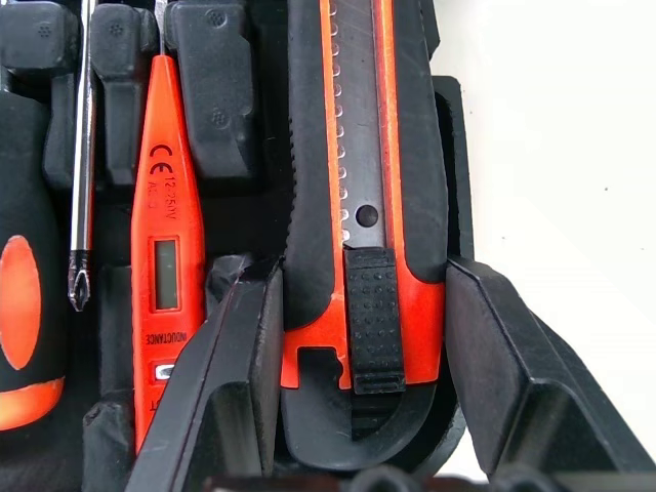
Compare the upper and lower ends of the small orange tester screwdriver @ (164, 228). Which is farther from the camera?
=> Upper.
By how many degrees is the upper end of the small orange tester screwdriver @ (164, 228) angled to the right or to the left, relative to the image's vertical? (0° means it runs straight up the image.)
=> 1° right.
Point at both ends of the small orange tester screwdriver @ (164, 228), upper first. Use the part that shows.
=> (169, 1) and (162, 448)
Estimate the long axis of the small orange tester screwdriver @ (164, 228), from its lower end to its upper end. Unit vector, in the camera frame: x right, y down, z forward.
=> x=-0.05, y=-0.98, z=0.17
